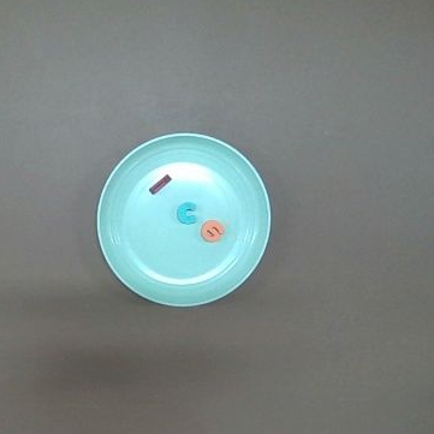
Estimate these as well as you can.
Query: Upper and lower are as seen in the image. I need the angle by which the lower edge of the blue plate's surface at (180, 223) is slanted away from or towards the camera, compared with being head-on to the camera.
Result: Away by 4 degrees
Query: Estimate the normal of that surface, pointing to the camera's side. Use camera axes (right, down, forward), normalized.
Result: x=0.16, y=0.06, z=-0.99
